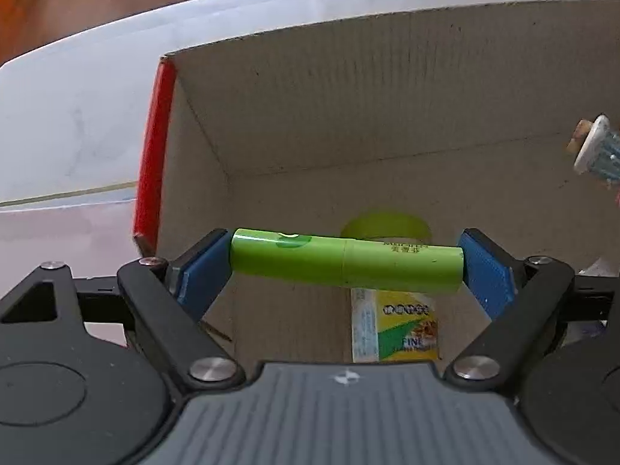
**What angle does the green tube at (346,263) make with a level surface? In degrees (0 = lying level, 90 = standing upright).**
2°.

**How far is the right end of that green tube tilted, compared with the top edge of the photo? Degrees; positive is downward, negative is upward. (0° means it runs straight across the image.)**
5

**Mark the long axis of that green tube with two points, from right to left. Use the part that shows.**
(463,270) and (230,250)

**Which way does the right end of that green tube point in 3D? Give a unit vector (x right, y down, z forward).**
(0.98, 0.09, -0.16)

